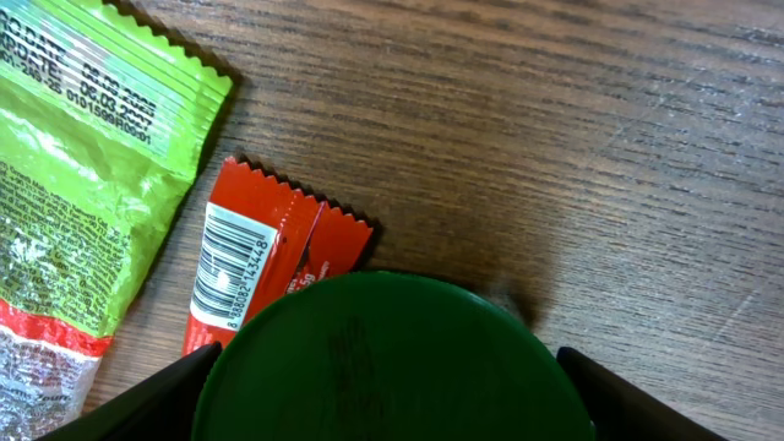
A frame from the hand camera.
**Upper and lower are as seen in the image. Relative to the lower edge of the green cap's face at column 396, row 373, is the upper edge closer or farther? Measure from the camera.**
Farther

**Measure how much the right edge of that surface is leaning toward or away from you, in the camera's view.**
Away by 7 deg

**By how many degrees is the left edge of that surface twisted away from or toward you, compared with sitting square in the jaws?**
Toward by 6 deg

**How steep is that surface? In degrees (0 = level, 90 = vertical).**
81 deg

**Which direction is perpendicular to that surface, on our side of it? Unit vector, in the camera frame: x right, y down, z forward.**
(0.10, -0.74, -0.67)

